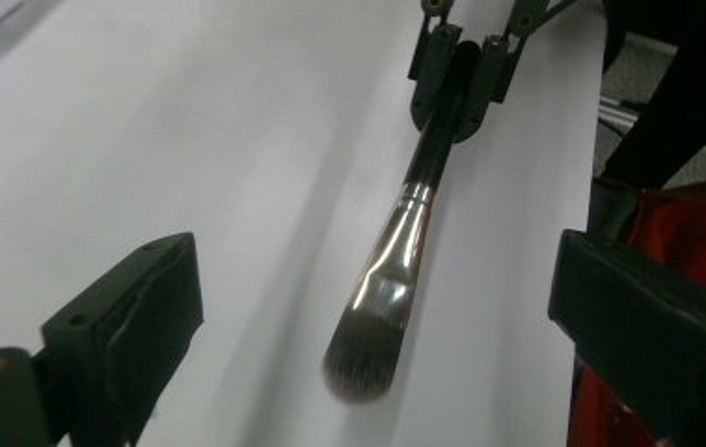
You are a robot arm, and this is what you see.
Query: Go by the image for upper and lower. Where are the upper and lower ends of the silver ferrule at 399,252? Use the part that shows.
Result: 421,183 and 378,320
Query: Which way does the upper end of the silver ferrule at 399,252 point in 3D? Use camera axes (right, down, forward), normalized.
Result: x=0.32, y=-0.81, z=0.49
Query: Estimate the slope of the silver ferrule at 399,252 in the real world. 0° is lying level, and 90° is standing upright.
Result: 2 degrees
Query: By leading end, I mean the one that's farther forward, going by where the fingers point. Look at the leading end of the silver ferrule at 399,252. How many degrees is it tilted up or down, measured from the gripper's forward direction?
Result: up by 42 degrees
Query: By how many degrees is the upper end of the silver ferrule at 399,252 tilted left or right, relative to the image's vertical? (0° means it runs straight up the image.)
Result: right by 17 degrees
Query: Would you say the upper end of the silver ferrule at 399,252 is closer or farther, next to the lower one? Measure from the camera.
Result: farther
